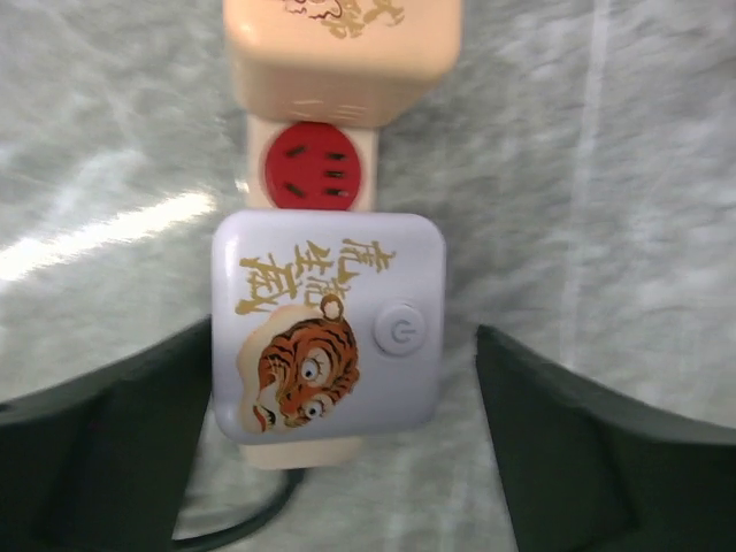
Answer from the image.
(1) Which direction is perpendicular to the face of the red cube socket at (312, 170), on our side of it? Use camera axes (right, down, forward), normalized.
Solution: [0.23, 0.09, -0.97]
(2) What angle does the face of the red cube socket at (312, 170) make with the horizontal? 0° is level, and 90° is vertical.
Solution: 2°
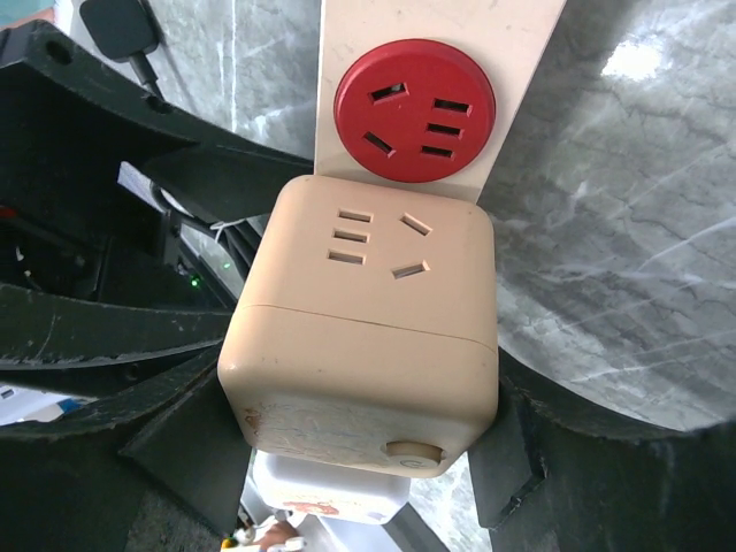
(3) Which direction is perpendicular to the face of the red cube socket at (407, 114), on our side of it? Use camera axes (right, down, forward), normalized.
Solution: [-0.11, 0.80, -0.58]
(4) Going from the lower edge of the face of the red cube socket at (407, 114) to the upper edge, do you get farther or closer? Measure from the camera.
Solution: Closer
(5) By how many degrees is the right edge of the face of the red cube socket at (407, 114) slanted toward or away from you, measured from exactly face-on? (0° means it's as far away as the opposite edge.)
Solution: Toward by 4°
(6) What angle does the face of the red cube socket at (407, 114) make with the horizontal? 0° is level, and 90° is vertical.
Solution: 42°
